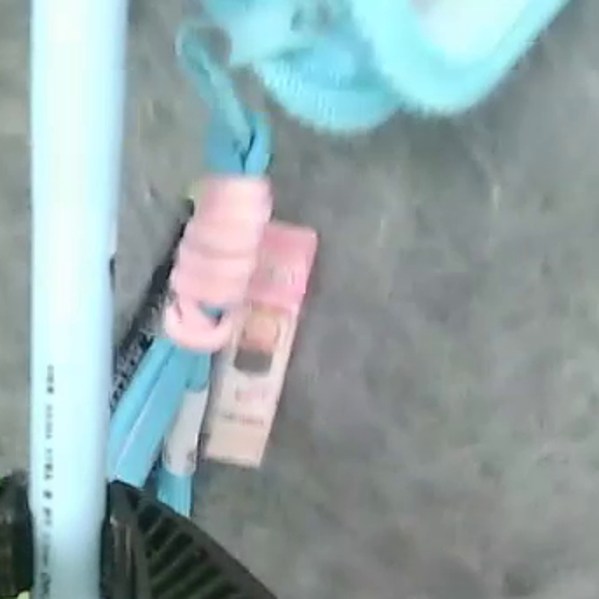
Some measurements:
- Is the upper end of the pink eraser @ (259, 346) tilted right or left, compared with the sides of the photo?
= right
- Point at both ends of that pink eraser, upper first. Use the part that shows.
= (296, 226) and (223, 463)
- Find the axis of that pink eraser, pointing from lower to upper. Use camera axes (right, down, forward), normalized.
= (0.28, -0.96, -0.01)
